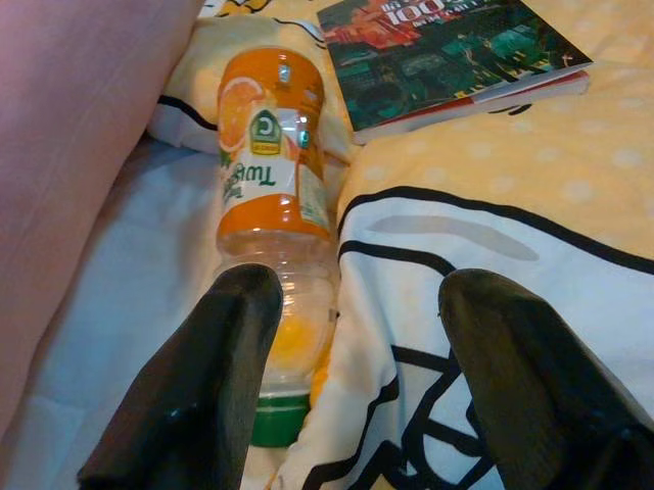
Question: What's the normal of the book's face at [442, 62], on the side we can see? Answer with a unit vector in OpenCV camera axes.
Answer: (-0.26, -0.60, -0.76)

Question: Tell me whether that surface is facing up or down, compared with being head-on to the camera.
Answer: Up.

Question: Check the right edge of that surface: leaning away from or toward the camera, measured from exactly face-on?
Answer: Toward.

